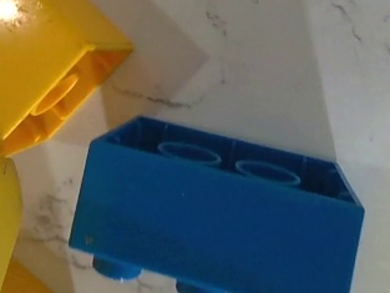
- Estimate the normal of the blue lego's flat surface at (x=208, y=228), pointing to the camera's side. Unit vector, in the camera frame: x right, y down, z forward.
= x=-0.14, y=0.18, z=-0.97
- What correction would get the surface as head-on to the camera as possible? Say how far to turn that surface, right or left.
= turn it right by 7°
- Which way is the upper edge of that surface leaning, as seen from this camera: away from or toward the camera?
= toward
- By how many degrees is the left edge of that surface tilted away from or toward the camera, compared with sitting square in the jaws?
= away by 6°
